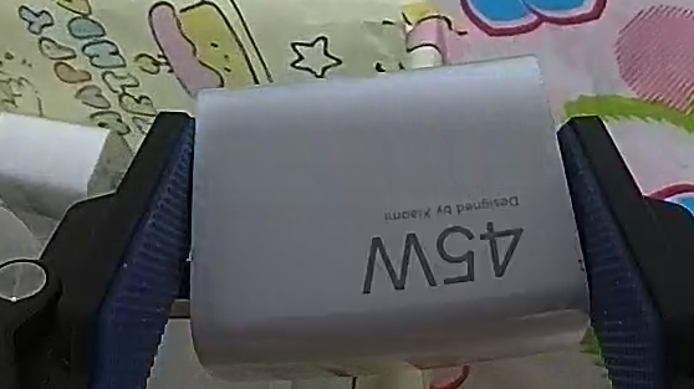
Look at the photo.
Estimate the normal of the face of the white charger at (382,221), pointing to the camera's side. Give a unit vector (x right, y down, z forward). x=-0.08, y=-0.33, z=-0.94
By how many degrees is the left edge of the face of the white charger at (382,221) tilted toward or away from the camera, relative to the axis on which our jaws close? Away by 3 degrees.
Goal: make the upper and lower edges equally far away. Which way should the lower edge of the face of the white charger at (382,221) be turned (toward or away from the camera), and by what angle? Turn it away from the camera by 17 degrees.
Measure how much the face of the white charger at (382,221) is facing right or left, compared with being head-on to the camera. Left by 3 degrees.
